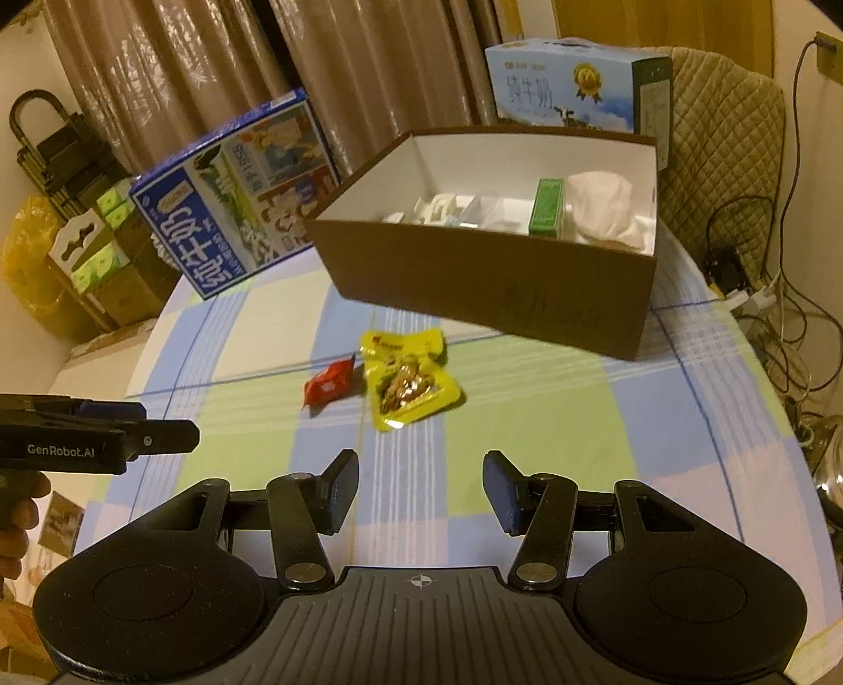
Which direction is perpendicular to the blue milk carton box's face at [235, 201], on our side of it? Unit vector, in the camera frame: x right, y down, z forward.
x=0.33, y=0.67, z=-0.66
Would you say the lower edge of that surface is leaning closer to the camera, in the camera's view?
no
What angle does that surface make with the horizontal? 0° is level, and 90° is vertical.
87°
